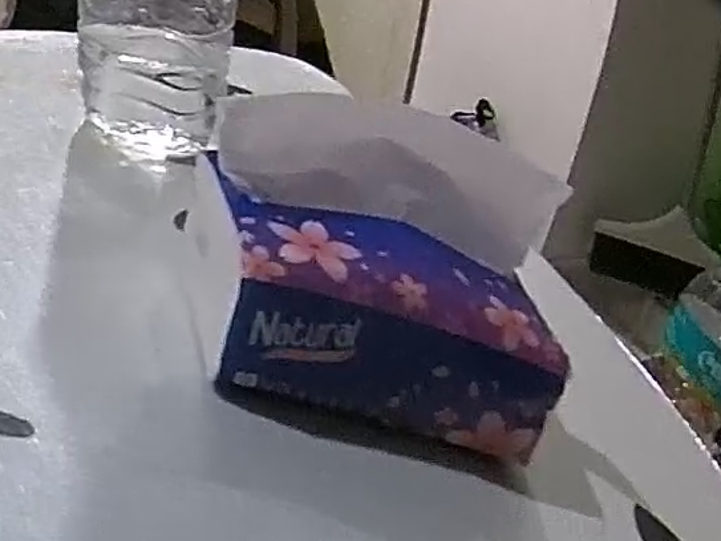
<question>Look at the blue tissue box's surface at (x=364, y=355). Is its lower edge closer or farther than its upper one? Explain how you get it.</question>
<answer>Normal (right, down, forward): [0.20, 0.49, -0.85]
Result: farther</answer>
